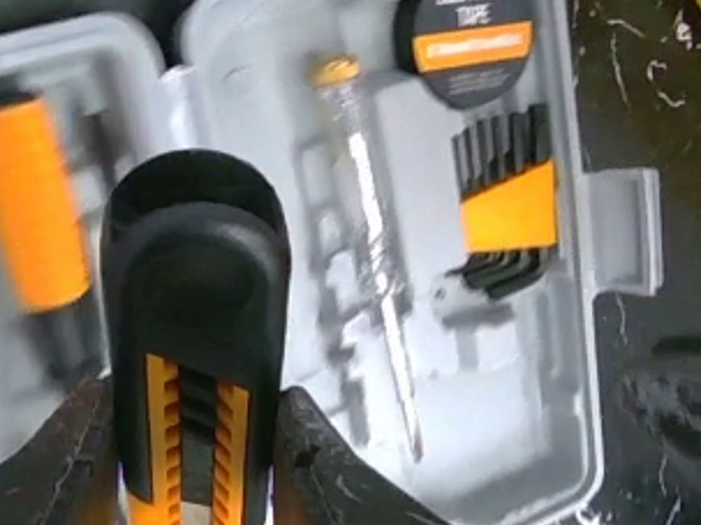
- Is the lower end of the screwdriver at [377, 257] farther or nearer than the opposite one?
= Farther
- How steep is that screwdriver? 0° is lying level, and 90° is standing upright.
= 2 degrees
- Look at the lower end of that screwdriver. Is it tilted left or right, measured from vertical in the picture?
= Right
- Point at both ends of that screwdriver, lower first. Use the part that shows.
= [419, 459] and [335, 56]
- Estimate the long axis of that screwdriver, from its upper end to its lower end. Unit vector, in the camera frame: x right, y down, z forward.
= [0.20, 0.93, 0.30]
